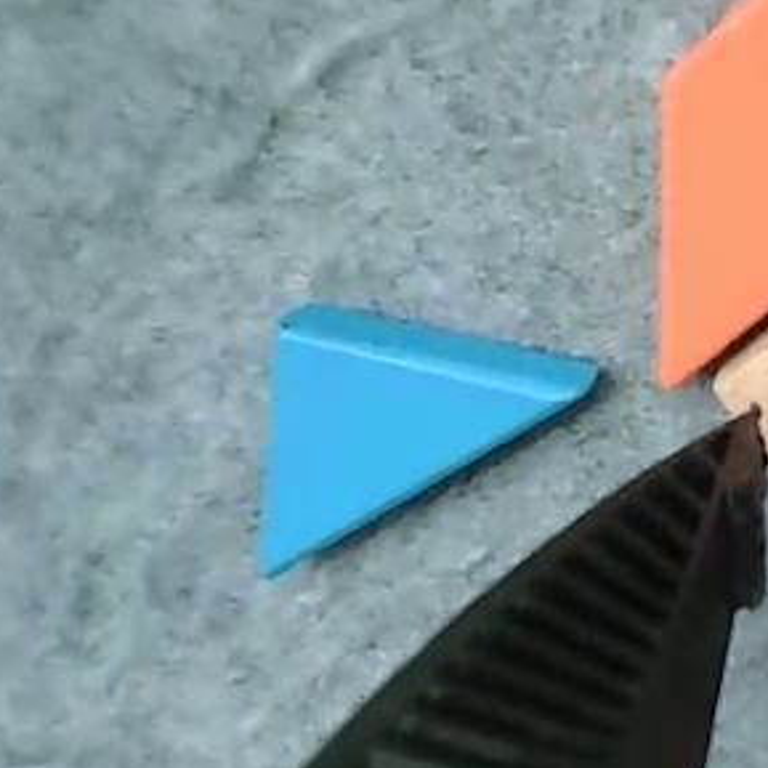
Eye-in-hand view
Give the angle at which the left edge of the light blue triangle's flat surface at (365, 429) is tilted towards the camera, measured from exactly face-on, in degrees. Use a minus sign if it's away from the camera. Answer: -25
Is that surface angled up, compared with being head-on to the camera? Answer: no
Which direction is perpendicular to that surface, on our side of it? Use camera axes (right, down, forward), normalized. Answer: x=-0.37, y=0.40, z=-0.84
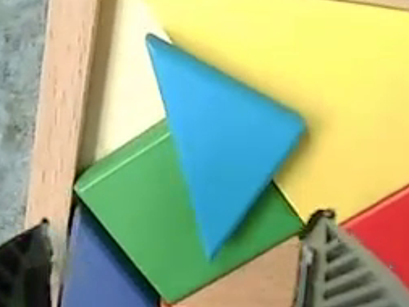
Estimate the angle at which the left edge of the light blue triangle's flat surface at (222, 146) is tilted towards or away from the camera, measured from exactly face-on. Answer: away by 3°
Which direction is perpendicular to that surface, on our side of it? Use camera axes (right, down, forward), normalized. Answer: x=-0.06, y=0.39, z=-0.92
